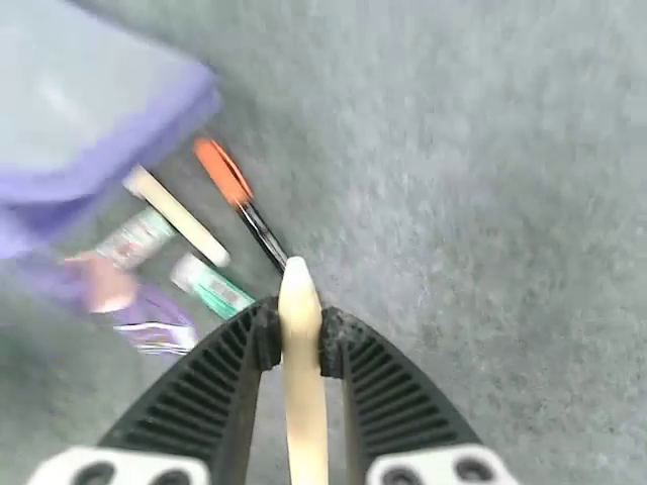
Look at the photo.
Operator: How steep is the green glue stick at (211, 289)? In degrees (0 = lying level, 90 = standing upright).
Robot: 0 degrees
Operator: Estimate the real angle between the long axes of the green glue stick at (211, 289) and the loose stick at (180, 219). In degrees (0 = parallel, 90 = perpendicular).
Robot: 12 degrees
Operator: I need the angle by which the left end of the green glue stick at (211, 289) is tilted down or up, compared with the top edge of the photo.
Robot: 34 degrees up
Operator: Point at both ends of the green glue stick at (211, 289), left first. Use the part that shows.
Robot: (175, 264) and (246, 312)
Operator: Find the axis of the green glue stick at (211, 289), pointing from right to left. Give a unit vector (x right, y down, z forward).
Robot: [-0.82, -0.57, 0.00]
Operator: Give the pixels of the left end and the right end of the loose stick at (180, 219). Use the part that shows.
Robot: (130, 172) and (227, 263)
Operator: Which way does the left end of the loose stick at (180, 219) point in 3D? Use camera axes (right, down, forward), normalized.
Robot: [-0.71, -0.70, -0.09]
